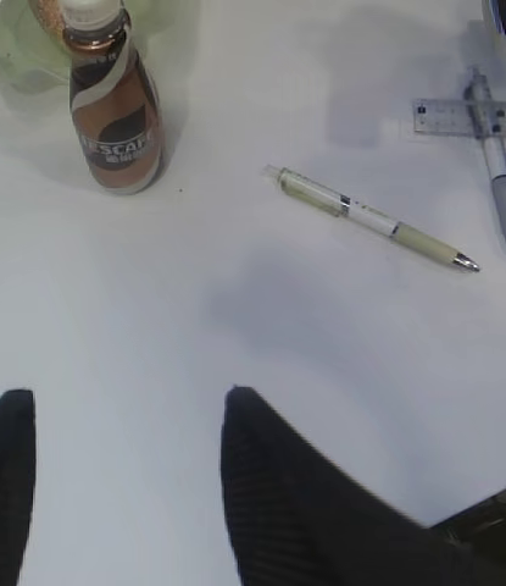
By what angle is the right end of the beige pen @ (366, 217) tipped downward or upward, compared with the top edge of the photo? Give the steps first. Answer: Ends: right (479, 270); left (264, 169)
Result: Down by 25°
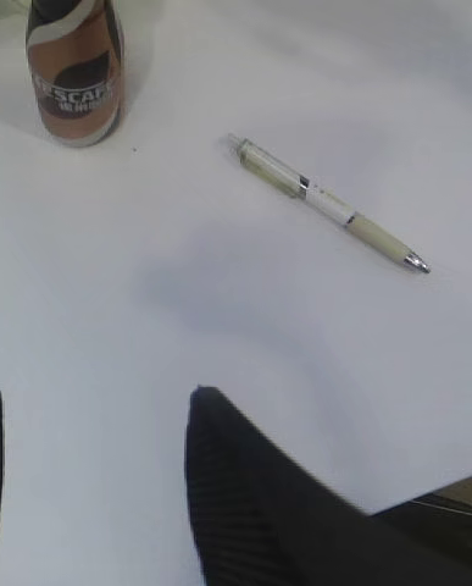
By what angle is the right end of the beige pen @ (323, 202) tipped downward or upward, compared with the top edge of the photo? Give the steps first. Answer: Ends: right (430, 271); left (226, 139)
Result: Down by 33°
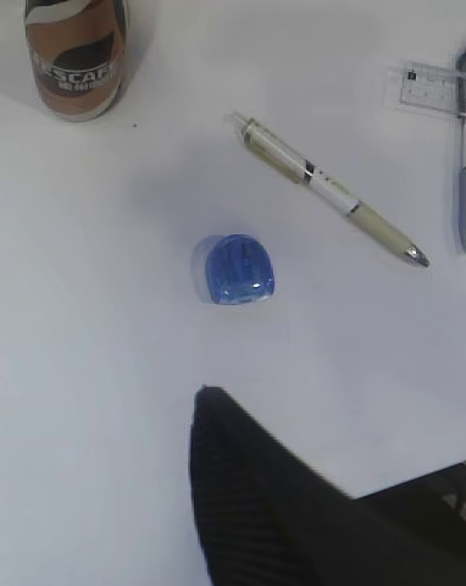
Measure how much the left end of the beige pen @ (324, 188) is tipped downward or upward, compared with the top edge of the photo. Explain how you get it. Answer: Ends: left (230, 117); right (428, 265)
Result: Up by 37°
